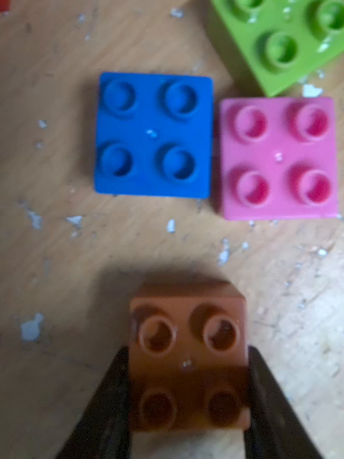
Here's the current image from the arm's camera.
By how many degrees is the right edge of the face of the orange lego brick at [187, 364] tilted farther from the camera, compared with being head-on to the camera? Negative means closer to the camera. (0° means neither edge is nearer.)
3
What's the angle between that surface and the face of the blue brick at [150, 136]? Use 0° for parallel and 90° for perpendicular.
5°
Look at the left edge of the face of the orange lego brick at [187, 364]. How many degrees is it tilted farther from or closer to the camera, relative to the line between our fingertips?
closer by 1°
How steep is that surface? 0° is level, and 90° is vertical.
3°
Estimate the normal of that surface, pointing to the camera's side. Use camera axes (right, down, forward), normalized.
[-0.01, 0.07, -1.00]
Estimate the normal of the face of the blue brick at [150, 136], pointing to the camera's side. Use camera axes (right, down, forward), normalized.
[-0.05, 0.15, -0.99]
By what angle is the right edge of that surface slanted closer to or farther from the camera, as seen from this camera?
closer by 7°
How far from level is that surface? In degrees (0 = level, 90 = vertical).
3°
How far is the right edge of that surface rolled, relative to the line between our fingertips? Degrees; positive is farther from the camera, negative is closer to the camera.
-1
